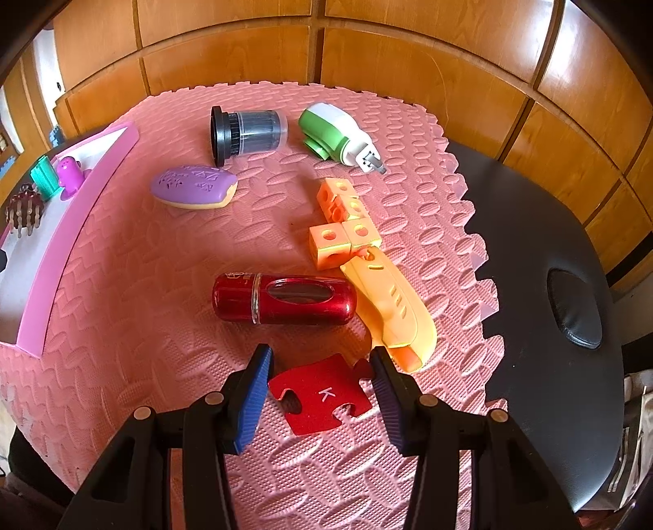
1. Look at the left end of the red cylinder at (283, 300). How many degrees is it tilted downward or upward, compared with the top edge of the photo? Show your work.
Ends: left (212, 295); right (355, 303)
Result: 3° upward.
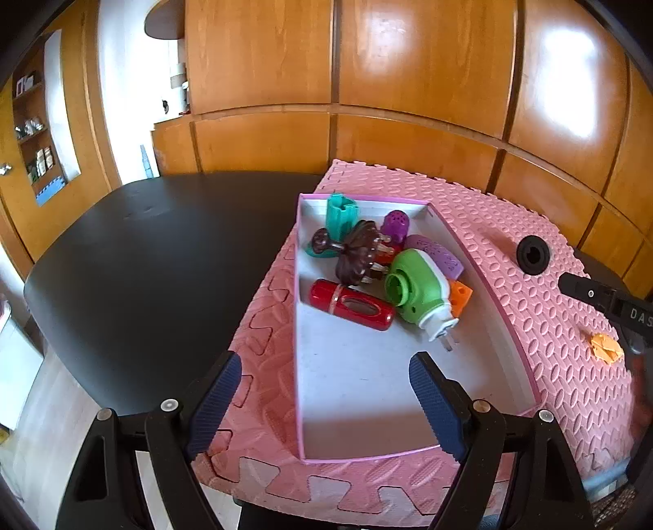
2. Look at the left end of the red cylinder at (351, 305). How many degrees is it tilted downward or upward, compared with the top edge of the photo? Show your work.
Ends: left (309, 290); right (393, 320)
Result: 20° upward.
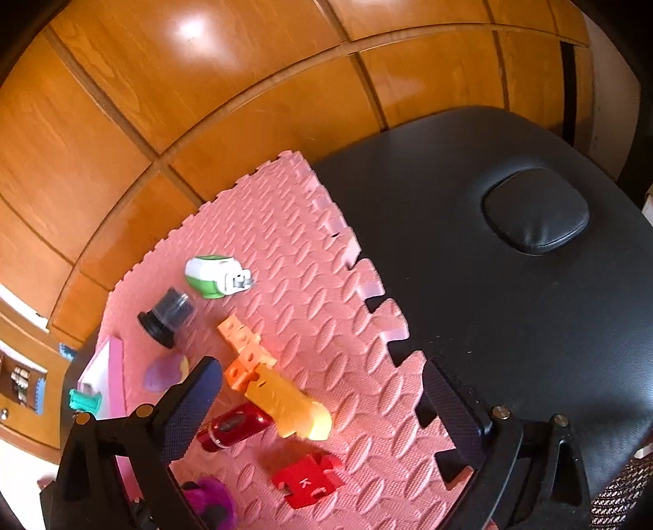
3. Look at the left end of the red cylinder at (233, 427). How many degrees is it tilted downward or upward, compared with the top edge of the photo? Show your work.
Ends: left (201, 445); right (265, 408)
Result: 30° downward.
